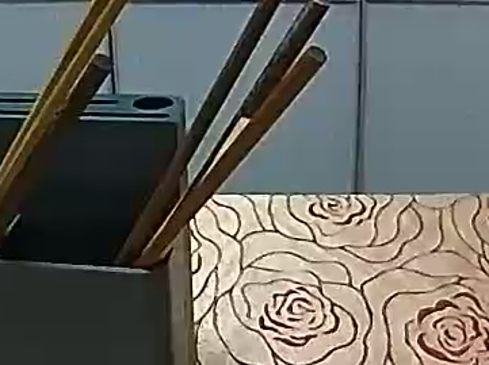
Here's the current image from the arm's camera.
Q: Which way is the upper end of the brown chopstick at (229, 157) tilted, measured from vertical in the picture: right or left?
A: Right.
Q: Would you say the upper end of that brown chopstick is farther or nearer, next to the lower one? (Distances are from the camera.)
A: Nearer.
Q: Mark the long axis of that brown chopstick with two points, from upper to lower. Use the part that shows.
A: (320, 45) and (138, 268)
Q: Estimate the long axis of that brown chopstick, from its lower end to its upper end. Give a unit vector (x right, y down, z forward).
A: [0.50, -0.58, -0.65]
